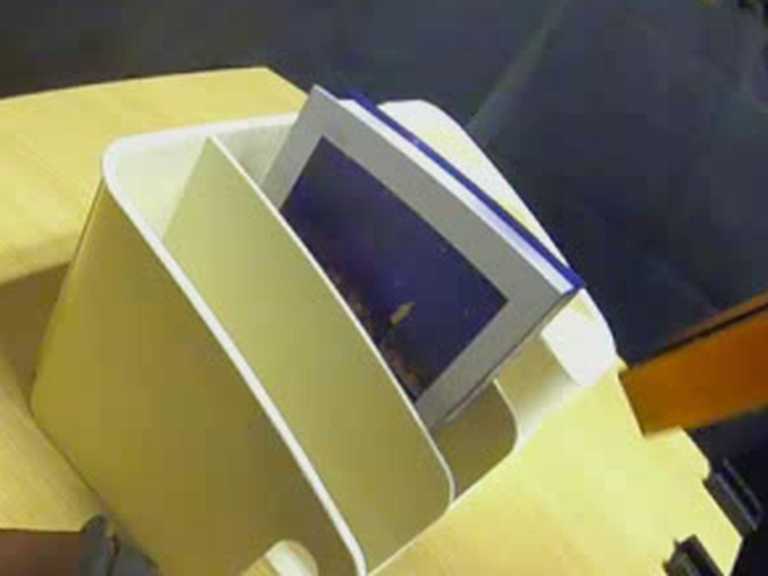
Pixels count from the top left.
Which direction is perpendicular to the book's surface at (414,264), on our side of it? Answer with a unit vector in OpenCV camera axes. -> (-0.57, 0.14, -0.81)
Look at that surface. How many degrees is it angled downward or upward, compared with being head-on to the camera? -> 8° down
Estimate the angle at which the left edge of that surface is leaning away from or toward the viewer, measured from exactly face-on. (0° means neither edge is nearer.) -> 33° away
